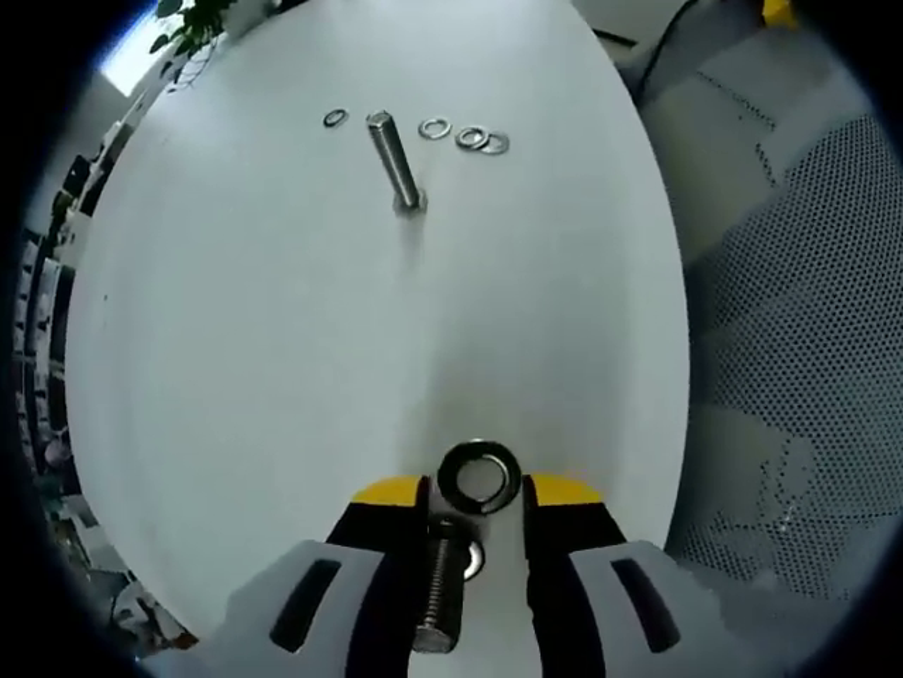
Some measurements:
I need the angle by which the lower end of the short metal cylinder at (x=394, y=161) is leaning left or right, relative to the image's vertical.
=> right by 21 deg
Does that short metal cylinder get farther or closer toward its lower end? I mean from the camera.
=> farther
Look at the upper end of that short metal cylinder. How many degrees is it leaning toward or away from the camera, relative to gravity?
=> away by 1 deg
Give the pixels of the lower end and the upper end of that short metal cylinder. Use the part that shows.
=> (x=413, y=211) and (x=376, y=111)
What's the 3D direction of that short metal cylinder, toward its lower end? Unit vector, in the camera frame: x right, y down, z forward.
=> [0.08, 0.12, 0.99]
